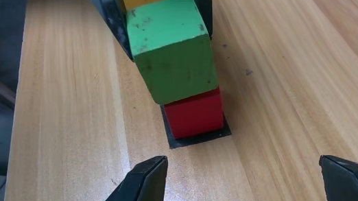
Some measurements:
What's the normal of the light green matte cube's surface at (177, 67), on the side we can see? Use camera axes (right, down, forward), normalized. (0.16, 0.70, -0.70)
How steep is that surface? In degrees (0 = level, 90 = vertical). 87 degrees
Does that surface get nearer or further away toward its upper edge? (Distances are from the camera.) nearer
